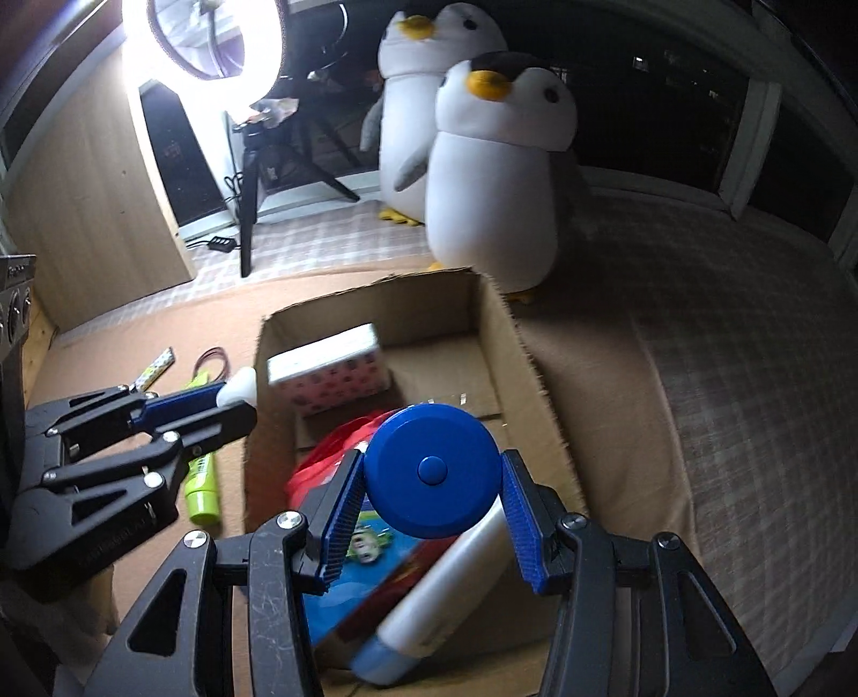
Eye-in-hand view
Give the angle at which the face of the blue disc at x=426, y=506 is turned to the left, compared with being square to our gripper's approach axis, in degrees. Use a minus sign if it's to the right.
0

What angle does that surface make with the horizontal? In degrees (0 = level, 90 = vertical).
15°

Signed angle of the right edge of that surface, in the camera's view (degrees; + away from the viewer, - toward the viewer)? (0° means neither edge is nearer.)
-1

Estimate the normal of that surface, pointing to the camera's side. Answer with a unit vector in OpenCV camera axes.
[0.00, -0.38, -0.93]

